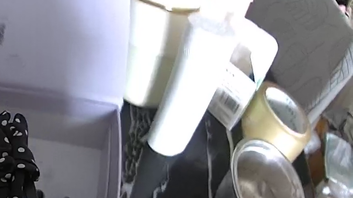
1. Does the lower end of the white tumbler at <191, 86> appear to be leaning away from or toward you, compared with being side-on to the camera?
Away
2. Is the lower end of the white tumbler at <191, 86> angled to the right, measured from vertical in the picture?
No
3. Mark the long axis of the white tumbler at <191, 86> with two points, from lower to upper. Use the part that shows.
<160, 154> and <213, 15>
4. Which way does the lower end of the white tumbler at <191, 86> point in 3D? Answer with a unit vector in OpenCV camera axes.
(-0.32, 0.75, 0.58)
